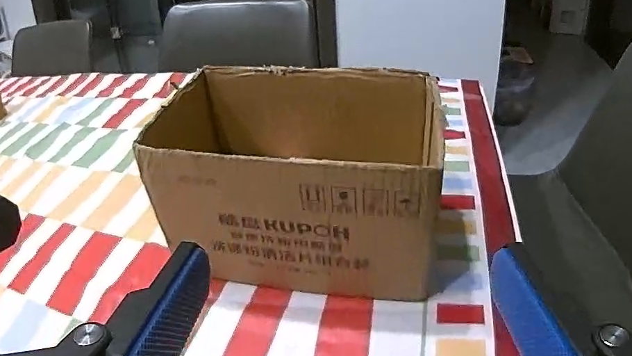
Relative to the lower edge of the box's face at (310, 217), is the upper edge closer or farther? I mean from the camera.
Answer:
Closer.
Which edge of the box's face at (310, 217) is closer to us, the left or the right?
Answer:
Right.
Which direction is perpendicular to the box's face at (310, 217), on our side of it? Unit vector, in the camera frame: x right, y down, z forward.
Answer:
(-0.21, 0.63, -0.74)
